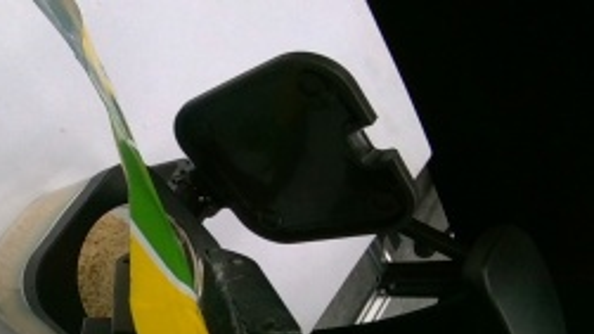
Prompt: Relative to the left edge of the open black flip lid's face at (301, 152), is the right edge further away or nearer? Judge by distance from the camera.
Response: nearer

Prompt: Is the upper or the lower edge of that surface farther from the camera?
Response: the lower edge

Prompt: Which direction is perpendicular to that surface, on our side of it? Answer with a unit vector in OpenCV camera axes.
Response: x=-0.35, y=0.63, z=-0.69

